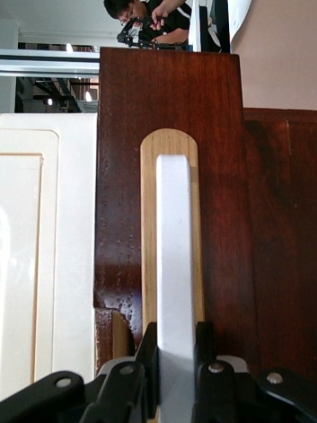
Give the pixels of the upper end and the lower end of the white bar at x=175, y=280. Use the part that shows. x=176, y=155 and x=175, y=422
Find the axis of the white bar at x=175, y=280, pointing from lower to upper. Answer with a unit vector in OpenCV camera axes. (0.02, -0.95, 0.31)
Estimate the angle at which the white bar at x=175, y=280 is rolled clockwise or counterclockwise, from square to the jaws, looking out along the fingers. 1° counterclockwise
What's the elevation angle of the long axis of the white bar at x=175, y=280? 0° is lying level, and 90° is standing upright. 3°
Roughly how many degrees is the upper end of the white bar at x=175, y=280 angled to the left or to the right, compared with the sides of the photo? 0°
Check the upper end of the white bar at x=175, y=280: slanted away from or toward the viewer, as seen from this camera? away from the viewer
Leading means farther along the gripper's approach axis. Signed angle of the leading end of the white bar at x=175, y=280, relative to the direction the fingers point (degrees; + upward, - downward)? 62
